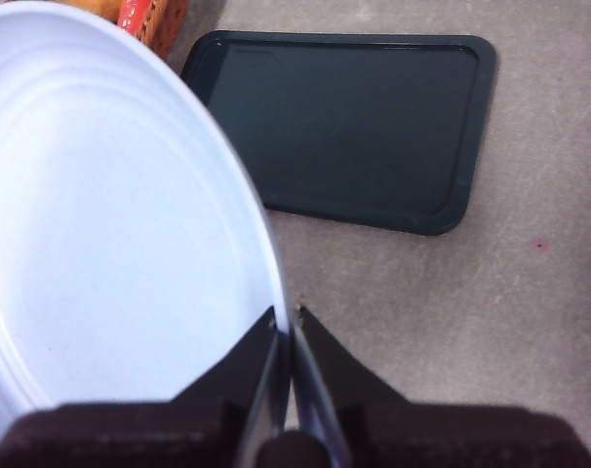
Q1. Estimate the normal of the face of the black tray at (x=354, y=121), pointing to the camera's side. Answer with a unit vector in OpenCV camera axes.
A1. x=-0.27, y=-0.33, z=-0.90

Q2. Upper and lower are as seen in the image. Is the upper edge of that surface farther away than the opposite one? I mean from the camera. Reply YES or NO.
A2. YES

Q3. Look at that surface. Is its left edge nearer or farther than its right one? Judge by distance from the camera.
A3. farther

